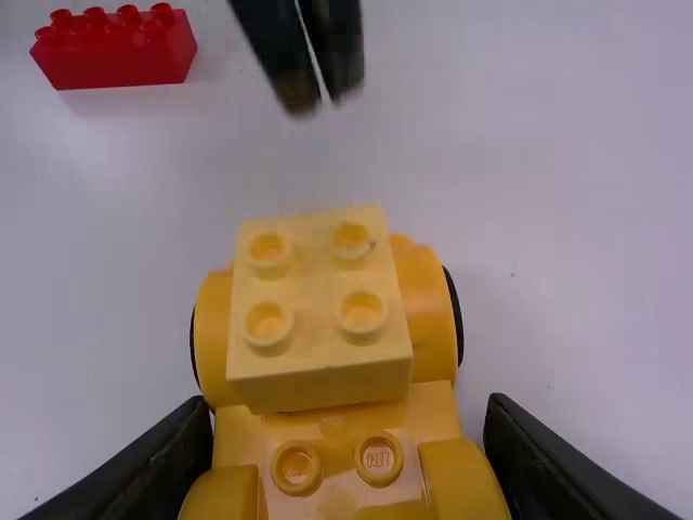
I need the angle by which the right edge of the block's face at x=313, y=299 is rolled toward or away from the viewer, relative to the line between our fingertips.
Toward by 4°
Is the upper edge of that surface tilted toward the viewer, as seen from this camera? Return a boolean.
False
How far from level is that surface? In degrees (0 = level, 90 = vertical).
2°
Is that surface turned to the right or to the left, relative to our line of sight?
Left
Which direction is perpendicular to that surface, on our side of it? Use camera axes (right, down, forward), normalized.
(-0.09, -0.55, -0.83)
